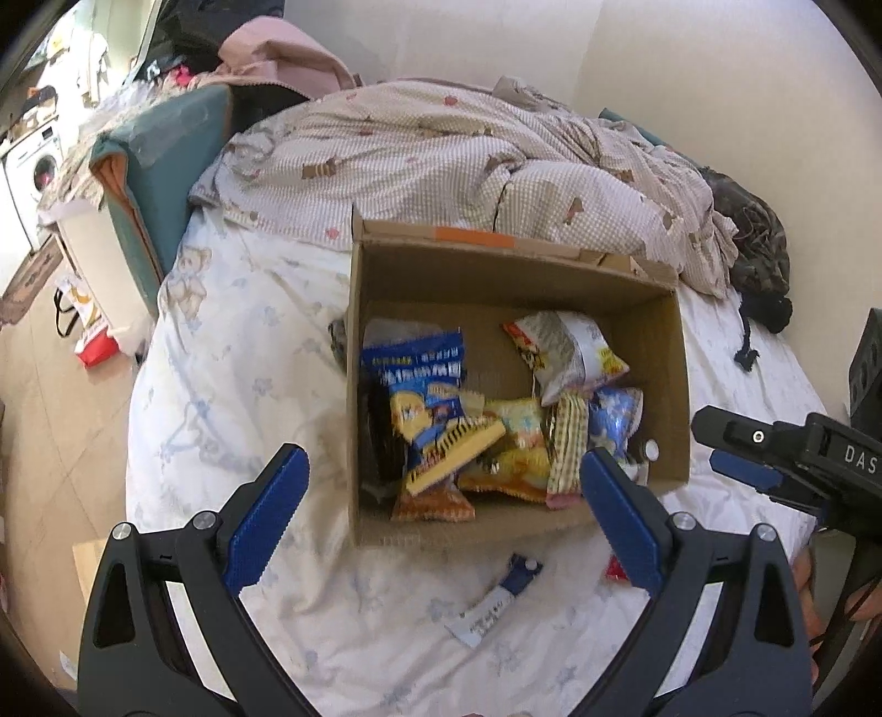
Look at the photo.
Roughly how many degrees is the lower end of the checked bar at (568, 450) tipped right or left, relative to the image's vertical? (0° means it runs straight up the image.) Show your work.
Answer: Ends: lower (561, 507); upper (572, 392)
Result: 6 degrees left
